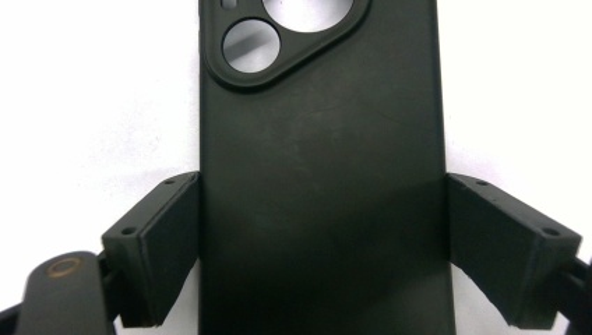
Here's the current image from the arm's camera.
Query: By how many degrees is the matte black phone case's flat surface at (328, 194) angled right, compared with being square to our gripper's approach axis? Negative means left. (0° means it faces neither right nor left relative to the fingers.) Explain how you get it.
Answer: Normal (right, down, forward): (-0.02, -0.04, -1.00)
Fingers: (0.00, -0.32, 0.95)
Result: -1
